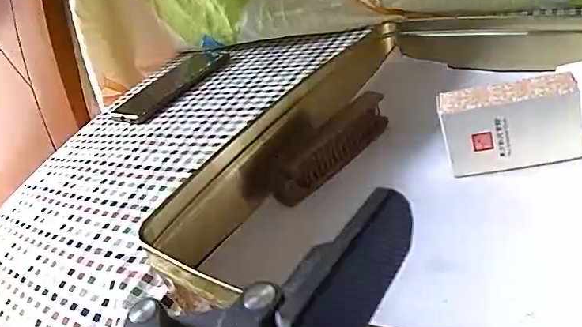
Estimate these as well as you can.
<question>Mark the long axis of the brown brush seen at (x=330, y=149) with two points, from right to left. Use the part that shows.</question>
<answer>(x=386, y=101) and (x=276, y=198)</answer>
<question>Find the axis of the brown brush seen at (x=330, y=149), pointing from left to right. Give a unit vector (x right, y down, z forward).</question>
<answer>(0.70, -0.57, 0.43)</answer>
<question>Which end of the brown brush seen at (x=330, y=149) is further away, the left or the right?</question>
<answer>right</answer>
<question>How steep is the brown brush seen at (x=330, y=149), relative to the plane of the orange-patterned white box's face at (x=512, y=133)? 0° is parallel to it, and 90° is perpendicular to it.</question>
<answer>58 deg</answer>
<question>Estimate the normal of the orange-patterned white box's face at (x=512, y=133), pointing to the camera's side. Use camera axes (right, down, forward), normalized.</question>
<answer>(-0.31, 0.48, -0.82)</answer>
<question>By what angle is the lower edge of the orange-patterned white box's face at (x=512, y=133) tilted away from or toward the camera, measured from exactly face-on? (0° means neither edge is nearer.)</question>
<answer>25 deg away</answer>
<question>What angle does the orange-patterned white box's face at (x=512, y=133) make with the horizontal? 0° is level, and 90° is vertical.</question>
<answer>84 deg</answer>
